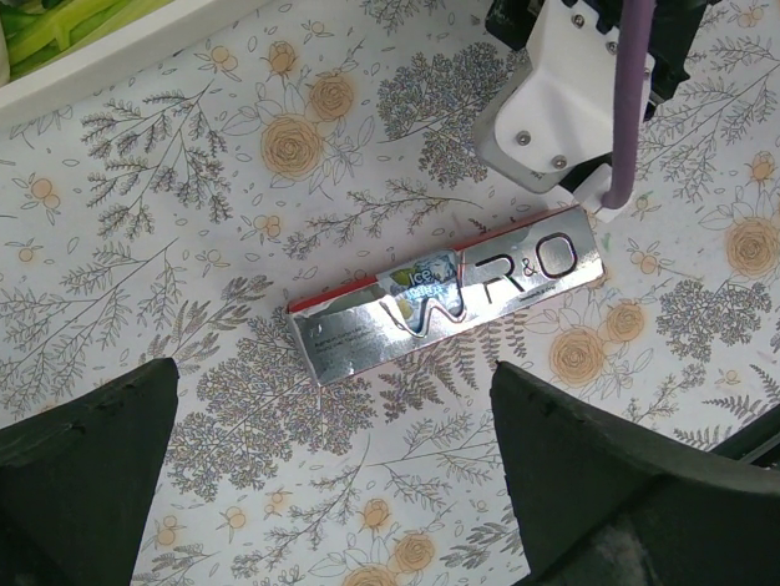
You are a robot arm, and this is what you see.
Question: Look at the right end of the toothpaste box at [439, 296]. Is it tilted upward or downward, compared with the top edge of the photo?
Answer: Up

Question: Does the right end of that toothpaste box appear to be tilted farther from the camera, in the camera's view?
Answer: Yes

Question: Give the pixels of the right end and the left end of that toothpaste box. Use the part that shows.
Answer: [595, 240] and [297, 347]

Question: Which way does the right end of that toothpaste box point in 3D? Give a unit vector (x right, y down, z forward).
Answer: x=0.93, y=-0.33, z=0.15

